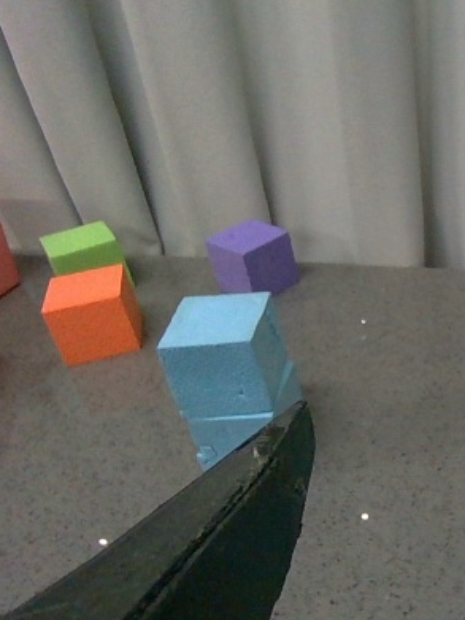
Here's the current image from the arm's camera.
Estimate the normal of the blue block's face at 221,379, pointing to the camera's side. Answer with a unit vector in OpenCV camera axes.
x=-0.23, y=0.54, z=-0.81

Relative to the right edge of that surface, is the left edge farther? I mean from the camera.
Yes

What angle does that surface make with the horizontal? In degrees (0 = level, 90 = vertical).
90°

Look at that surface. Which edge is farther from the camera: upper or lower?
Lower

